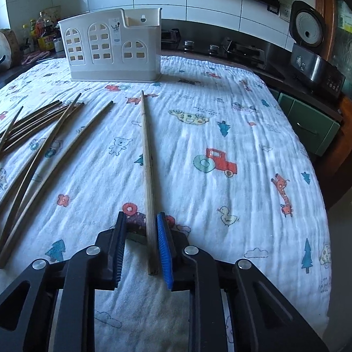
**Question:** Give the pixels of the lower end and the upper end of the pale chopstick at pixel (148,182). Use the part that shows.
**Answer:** (153,275) and (142,90)

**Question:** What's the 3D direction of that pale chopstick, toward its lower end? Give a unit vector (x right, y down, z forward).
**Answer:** (0.15, 0.79, -0.60)

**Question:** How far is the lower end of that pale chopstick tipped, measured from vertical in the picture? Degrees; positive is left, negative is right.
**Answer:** -4

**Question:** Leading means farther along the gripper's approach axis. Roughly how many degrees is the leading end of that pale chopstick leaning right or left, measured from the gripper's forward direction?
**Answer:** left by 2 degrees

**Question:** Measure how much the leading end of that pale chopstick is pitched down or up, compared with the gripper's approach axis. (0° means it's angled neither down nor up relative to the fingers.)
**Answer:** up by 37 degrees

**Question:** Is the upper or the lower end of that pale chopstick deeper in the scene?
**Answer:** the upper end

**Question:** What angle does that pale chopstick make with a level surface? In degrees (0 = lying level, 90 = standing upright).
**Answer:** 1 degree

